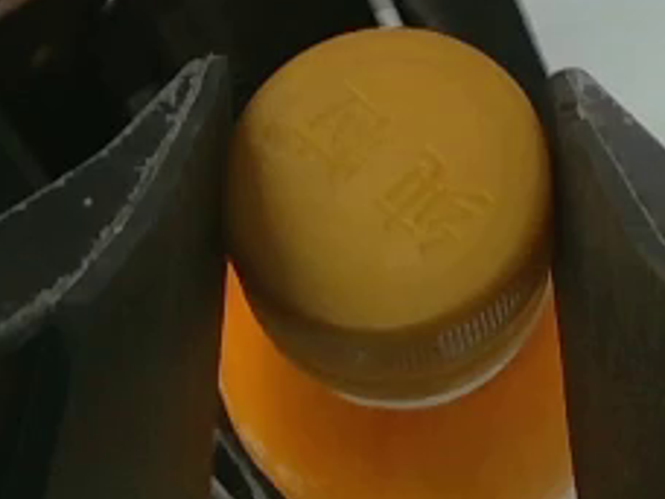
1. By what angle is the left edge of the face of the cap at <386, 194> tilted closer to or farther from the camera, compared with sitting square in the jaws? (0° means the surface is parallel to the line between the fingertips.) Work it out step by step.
Normal (right, down, forward): x=-0.16, y=-0.32, z=-0.93
Line between the fingertips: x=1.00, y=0.00, z=-0.07
Result: 5 degrees farther
